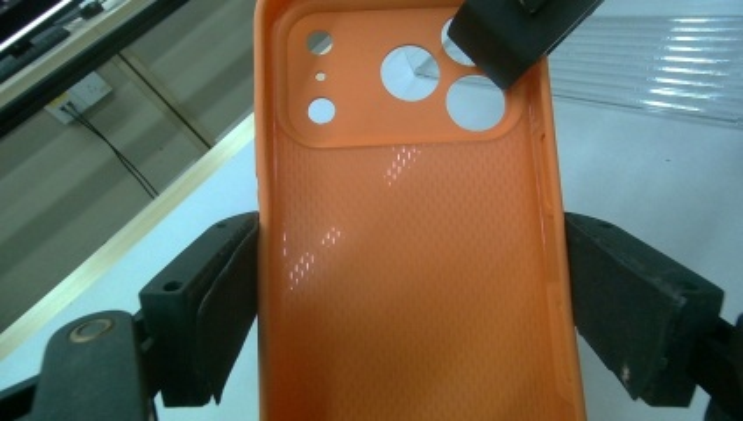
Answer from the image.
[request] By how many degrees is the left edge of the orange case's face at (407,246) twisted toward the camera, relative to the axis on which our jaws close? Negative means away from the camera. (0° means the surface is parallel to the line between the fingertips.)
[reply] 0
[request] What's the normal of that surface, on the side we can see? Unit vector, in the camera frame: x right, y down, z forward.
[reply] [0.00, -0.12, -0.99]
